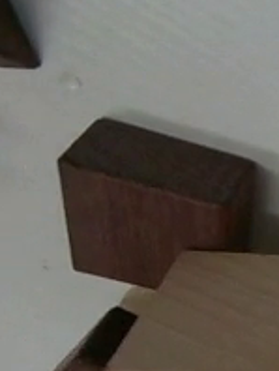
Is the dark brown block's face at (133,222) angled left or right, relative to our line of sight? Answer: Left
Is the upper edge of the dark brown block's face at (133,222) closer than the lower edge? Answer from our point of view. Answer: Yes
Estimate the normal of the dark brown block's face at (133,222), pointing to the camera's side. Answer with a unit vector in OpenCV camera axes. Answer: [-0.43, 0.60, -0.68]
